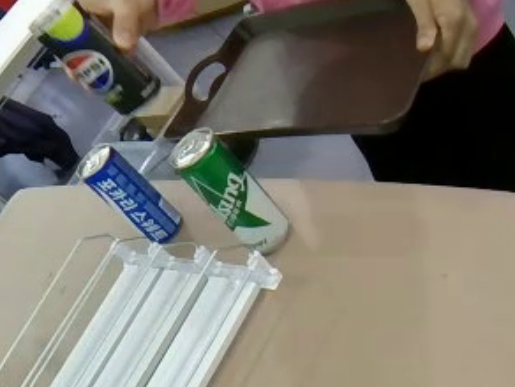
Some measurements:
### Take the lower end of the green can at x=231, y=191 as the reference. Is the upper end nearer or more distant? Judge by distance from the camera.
Nearer

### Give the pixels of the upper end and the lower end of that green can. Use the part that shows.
x=180, y=140 and x=279, y=245

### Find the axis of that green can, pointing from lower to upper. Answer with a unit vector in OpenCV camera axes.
x=-0.59, y=-0.65, z=-0.48

